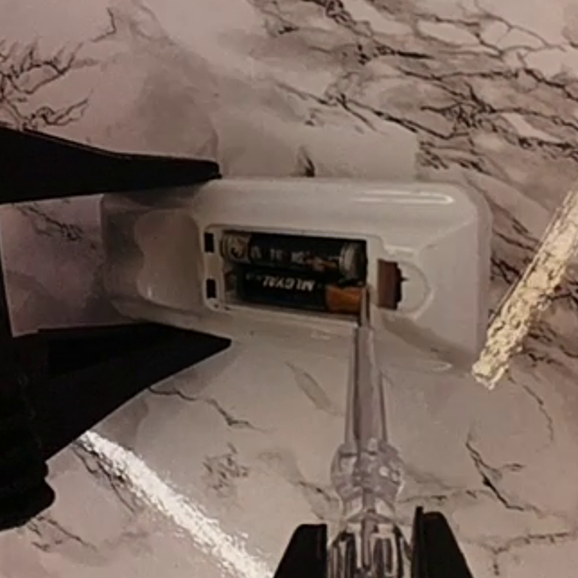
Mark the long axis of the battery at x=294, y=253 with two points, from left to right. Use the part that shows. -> x=220, y=243 and x=367, y=263
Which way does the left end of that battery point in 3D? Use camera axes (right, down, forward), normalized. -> x=-0.87, y=-0.14, z=0.47
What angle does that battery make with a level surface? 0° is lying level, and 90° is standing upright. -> 11 deg
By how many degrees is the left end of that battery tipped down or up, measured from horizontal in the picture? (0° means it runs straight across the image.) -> up by 8 deg
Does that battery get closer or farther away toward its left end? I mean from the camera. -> farther away
